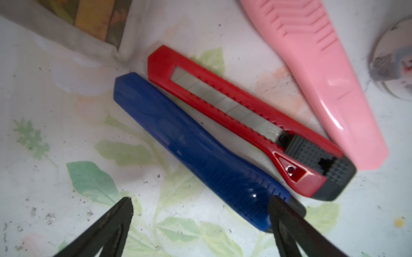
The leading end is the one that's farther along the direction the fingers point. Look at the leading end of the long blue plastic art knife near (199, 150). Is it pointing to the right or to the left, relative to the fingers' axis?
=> Left.
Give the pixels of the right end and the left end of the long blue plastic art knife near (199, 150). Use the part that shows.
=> (294, 232) and (116, 78)
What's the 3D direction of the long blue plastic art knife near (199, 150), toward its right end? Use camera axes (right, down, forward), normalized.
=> [0.78, 0.63, 0.04]
